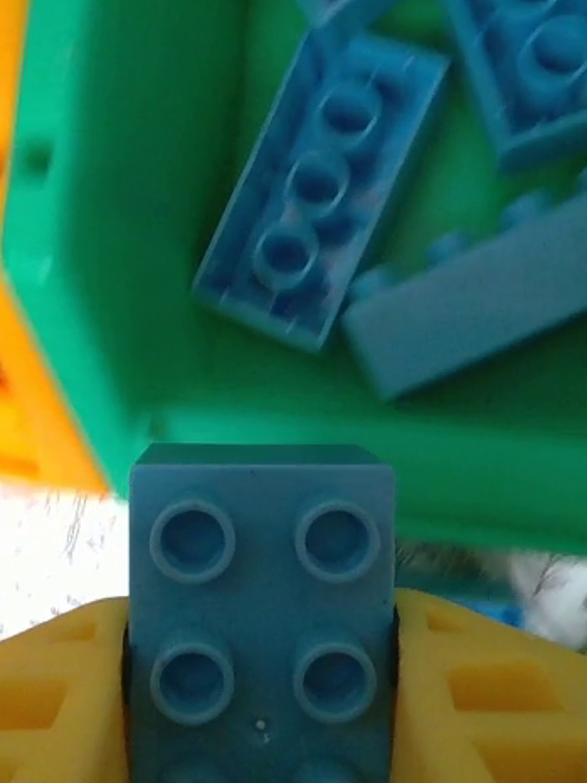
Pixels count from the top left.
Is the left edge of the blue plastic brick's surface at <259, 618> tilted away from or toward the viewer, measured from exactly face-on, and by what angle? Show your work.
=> Normal (right, down, forward): [0.06, 0.01, -1.00]
Result: Toward by 1 degree
